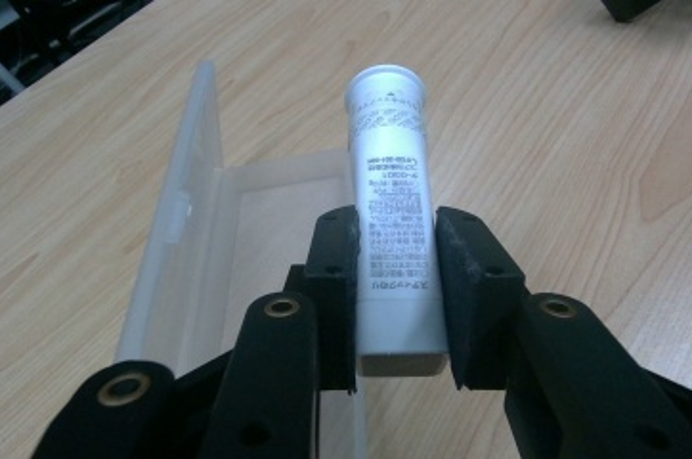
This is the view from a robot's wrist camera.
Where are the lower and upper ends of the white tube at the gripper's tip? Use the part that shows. (407, 375) and (380, 65)
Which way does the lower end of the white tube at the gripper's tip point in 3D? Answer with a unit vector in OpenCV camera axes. (0.03, 0.90, -0.44)
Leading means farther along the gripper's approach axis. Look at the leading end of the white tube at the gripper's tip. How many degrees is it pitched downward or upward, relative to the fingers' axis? 47° up
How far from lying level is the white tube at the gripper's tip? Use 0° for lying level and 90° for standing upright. 7°
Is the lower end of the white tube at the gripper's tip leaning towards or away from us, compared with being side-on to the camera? towards
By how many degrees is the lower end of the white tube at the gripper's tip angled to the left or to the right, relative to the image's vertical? 5° right
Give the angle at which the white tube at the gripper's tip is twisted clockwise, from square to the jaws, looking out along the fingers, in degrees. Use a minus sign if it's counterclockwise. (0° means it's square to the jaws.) -3
